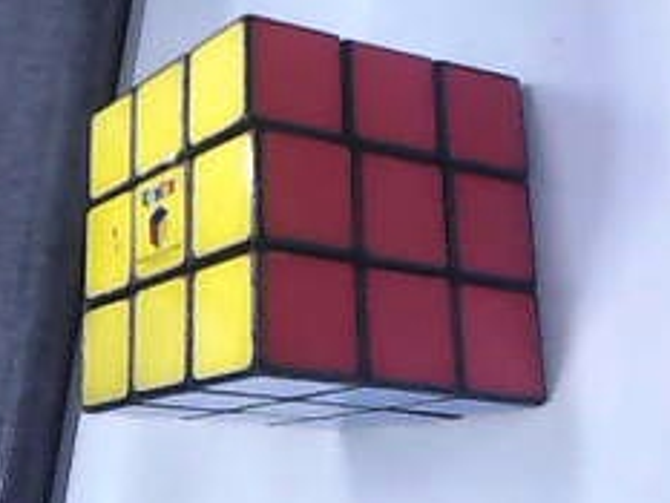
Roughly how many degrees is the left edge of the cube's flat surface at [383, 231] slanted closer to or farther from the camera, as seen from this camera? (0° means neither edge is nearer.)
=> 38 deg closer
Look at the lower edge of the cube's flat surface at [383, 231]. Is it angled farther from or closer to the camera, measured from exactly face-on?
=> Closer
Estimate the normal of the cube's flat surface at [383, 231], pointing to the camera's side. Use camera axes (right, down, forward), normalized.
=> (0.58, -0.17, -0.80)
